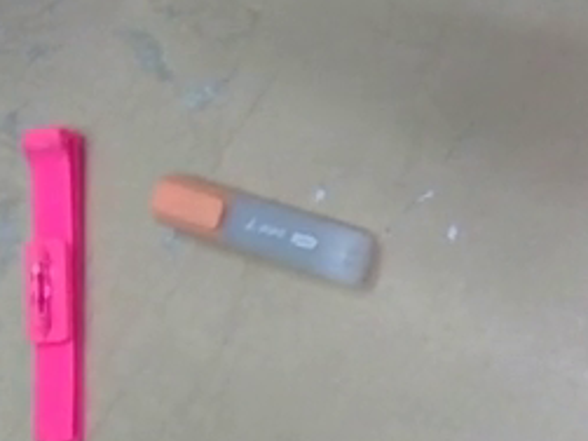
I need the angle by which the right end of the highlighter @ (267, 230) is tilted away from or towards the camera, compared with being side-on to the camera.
37° towards

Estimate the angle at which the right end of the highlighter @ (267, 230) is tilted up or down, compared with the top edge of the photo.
18° down

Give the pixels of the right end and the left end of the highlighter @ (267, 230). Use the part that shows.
(373, 264) and (153, 192)

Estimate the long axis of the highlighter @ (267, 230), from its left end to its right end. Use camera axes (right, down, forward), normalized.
x=0.79, y=0.22, z=-0.57

